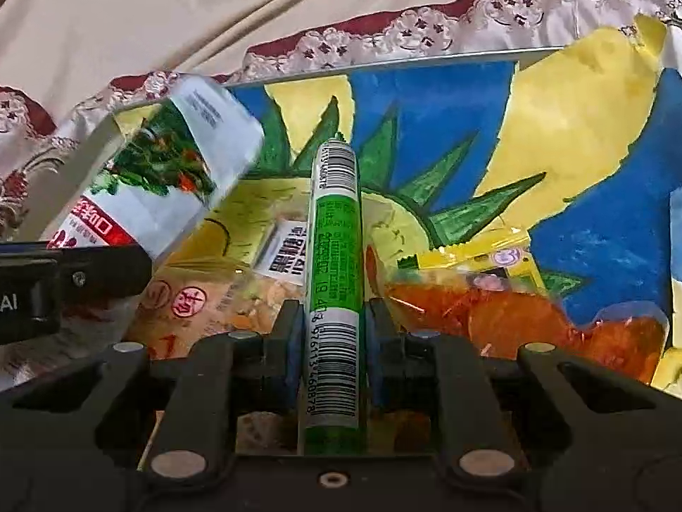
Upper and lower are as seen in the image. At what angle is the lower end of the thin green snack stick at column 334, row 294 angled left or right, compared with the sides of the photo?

left by 2°

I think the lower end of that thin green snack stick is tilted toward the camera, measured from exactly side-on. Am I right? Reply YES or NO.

YES

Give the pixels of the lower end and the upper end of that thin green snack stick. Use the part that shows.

column 329, row 455 and column 339, row 133

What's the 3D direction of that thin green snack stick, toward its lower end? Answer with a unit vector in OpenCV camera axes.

x=-0.02, y=0.76, z=-0.65

